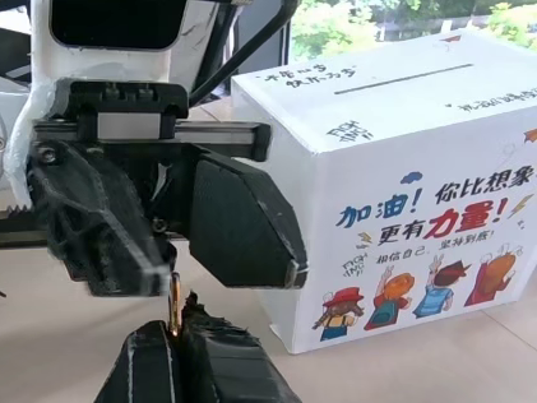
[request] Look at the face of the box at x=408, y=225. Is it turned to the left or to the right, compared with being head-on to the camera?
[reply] to the right
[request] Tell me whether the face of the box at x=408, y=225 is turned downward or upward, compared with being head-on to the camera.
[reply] downward
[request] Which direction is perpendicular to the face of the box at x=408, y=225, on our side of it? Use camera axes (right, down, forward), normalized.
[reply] (0.37, 0.37, -0.85)
